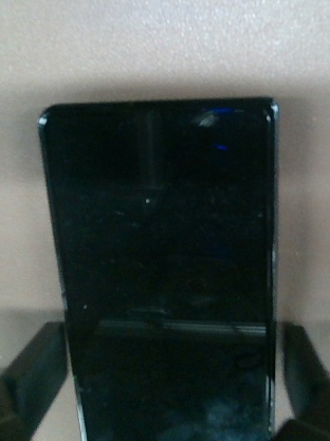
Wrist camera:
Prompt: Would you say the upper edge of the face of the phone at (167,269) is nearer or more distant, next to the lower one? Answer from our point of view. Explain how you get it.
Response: Normal (right, down, forward): (-0.18, 0.33, -0.93)
Result: nearer

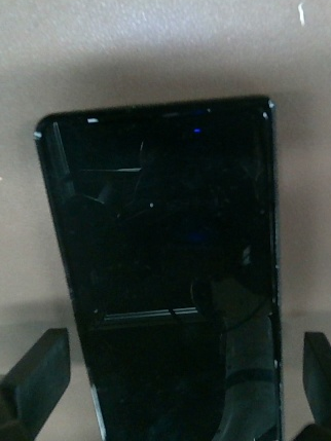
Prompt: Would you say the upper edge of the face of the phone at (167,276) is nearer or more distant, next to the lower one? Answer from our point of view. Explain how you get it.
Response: Normal (right, down, forward): (-0.09, 0.37, -0.93)
Result: nearer

